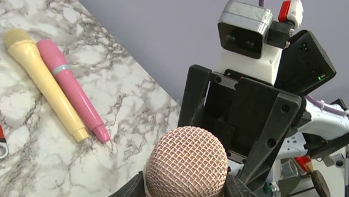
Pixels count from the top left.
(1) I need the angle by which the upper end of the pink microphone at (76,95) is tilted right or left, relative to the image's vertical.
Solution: 32 deg left
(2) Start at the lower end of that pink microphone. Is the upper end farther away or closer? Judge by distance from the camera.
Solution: Farther away
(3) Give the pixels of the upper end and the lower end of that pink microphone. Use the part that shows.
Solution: (41,40) and (105,142)
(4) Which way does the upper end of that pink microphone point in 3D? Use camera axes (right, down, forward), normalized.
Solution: [-0.50, -0.86, 0.07]
